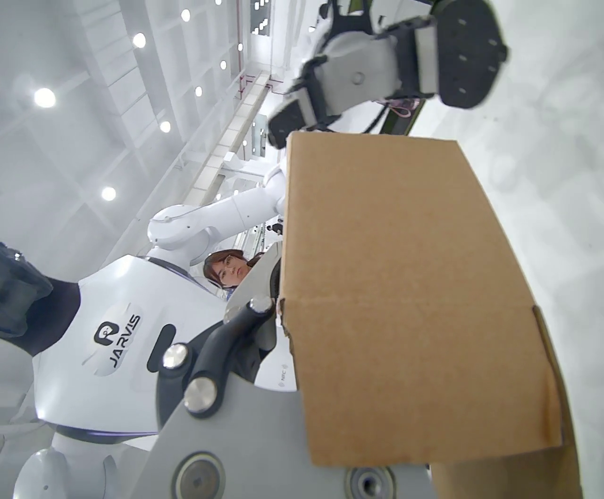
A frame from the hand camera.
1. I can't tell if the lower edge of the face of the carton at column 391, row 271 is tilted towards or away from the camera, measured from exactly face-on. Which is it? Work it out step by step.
Normal (right, down, forward): x=0.03, y=-0.48, z=-0.88
Result: Towards the camera
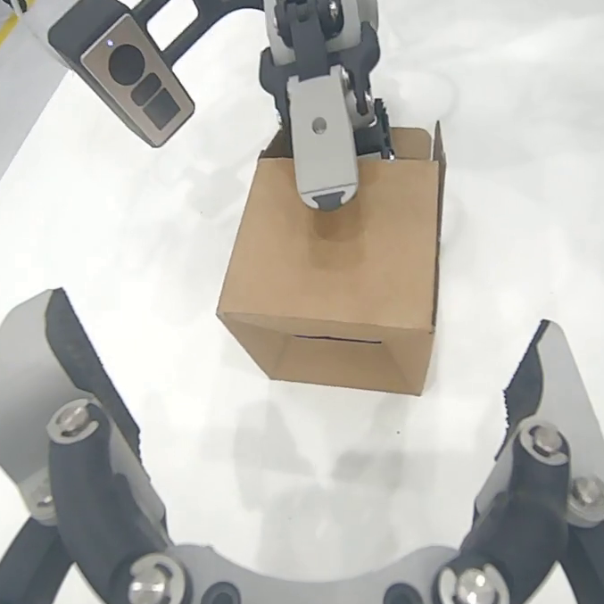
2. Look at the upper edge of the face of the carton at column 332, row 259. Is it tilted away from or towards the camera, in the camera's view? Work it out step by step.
Normal (right, down, forward): x=-0.17, y=-0.44, z=-0.88
Result: Away from the camera
